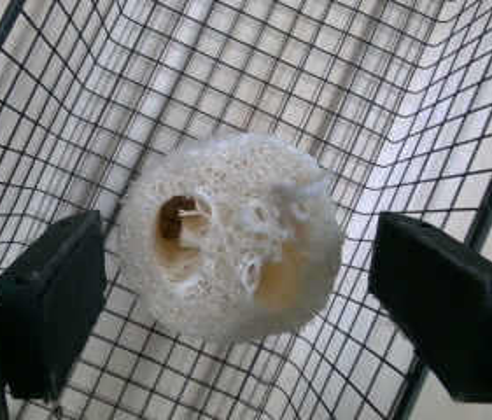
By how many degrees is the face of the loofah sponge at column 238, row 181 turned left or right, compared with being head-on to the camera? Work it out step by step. Normal (right, down, forward): x=-0.02, y=0.24, z=-0.97
Result: Left by 2°.
